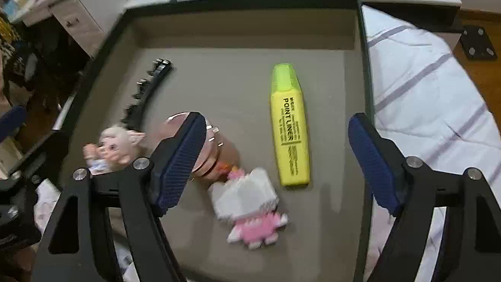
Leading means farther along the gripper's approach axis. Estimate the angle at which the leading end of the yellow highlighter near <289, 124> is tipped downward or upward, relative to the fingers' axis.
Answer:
Upward by 40 degrees.
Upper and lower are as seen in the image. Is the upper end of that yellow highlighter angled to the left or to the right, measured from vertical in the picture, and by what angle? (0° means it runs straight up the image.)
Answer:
To the left by 6 degrees.
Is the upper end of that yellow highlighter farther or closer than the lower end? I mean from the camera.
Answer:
Farther.
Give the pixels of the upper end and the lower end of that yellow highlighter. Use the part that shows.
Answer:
<283, 63> and <295, 185>
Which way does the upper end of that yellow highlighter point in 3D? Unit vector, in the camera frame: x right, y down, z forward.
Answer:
x=-0.03, y=-0.97, z=0.26
